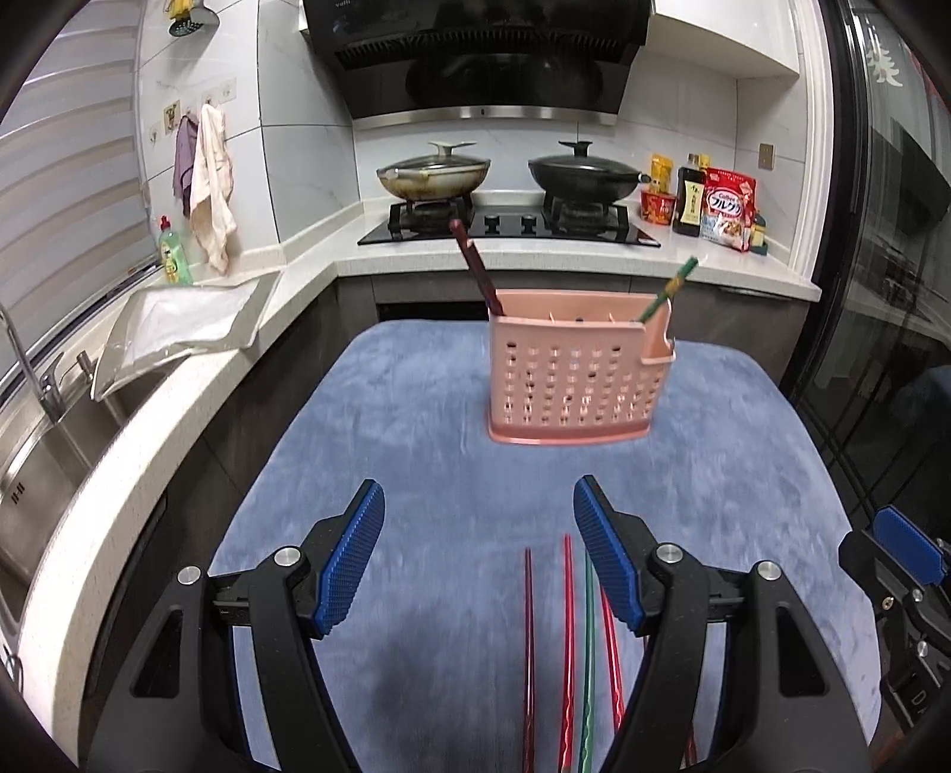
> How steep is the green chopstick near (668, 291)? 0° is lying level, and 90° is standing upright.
61 degrees
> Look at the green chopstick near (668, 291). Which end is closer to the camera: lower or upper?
The upper end
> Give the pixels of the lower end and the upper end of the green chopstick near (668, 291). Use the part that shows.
(639, 323) and (696, 258)
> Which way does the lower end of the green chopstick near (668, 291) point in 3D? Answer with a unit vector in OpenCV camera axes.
(-0.44, 0.60, 0.67)
